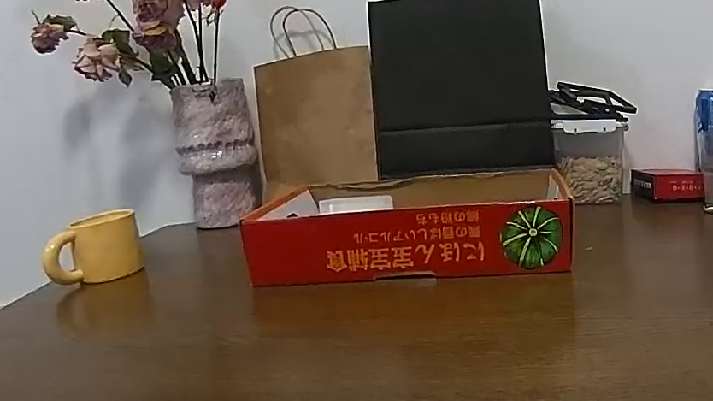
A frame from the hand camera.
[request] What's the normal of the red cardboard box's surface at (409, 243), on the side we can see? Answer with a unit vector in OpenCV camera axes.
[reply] (-0.21, 0.20, -0.96)
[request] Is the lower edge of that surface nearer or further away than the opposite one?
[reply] further away
